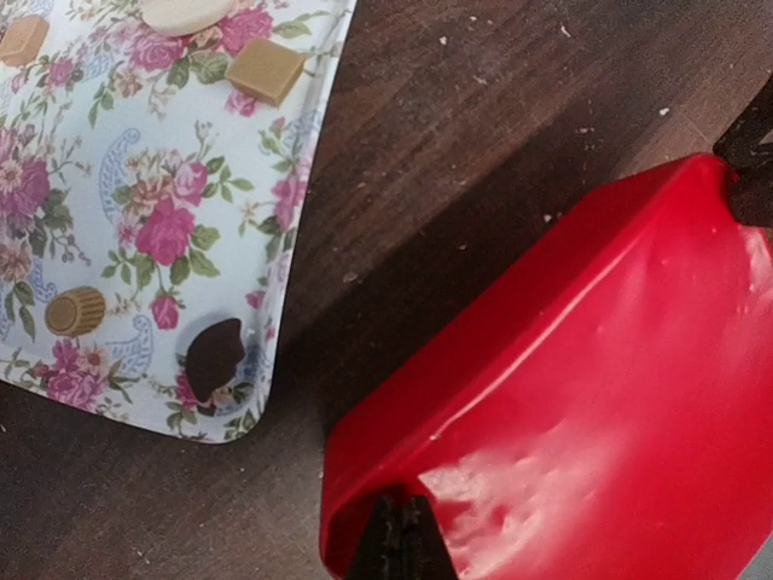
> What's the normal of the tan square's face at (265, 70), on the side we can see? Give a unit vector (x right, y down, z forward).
(0.15, -0.01, -0.99)
